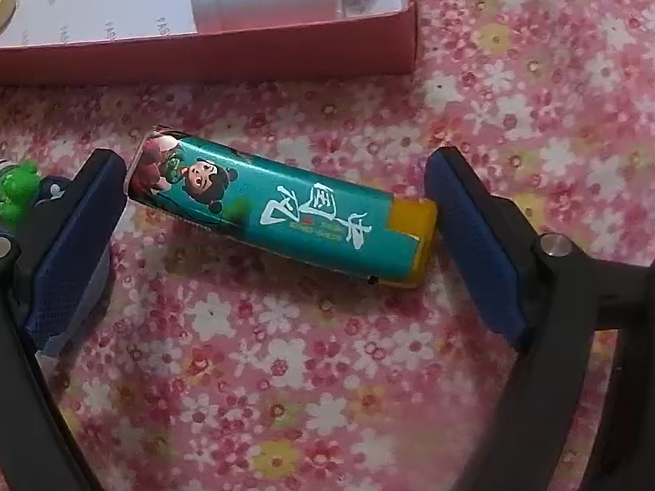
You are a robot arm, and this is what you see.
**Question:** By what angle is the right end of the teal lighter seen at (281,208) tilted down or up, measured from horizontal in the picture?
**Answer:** 17 deg down.

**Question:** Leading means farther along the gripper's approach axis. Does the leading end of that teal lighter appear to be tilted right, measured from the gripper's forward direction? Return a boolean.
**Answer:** False

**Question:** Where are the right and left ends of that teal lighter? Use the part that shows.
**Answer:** (431,248) and (135,155)

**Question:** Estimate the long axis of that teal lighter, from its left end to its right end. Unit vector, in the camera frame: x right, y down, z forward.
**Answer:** (0.96, 0.29, 0.00)

